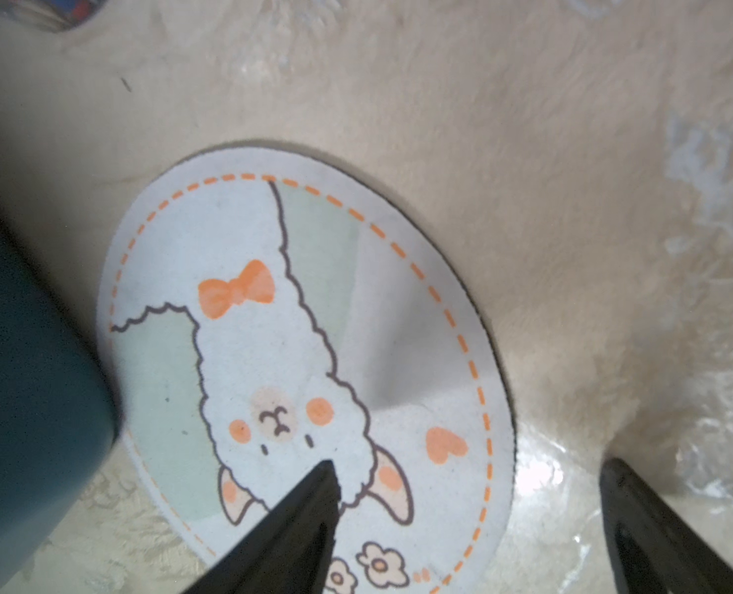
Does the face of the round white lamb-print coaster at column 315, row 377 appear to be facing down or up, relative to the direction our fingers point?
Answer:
Up
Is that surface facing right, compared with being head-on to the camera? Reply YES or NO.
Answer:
NO
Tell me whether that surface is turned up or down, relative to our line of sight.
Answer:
Down
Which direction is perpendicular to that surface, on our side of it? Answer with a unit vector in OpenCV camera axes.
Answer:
x=-0.53, y=0.21, z=-0.82
